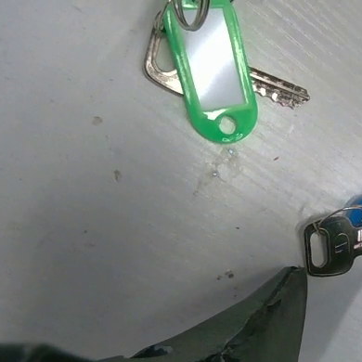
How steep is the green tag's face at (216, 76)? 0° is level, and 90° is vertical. 2 deg
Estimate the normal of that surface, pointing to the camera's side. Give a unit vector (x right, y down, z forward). [0.02, 0.03, -1.00]
